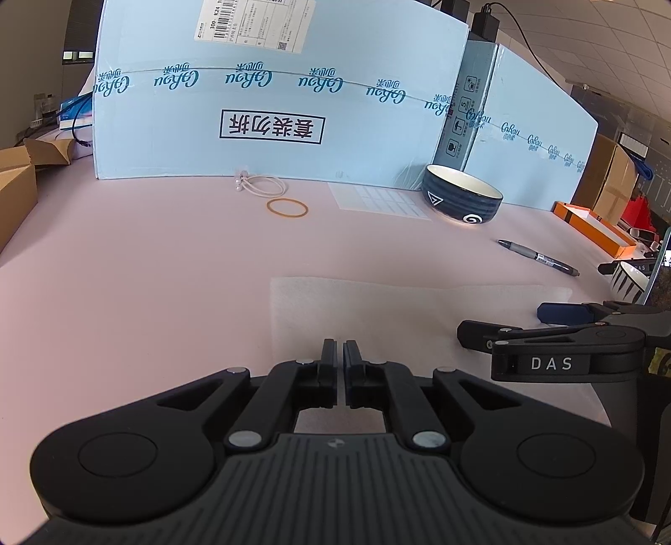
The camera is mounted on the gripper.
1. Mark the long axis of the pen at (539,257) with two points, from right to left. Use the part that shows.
(579,274) and (497,241)
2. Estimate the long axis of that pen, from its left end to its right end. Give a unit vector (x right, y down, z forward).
[0.94, 0.31, -0.15]
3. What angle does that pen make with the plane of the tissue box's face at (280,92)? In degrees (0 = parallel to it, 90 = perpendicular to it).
33°
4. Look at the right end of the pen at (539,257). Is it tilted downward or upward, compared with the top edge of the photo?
down
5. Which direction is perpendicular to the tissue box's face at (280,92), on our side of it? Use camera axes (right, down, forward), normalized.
[0.27, 0.60, -0.76]
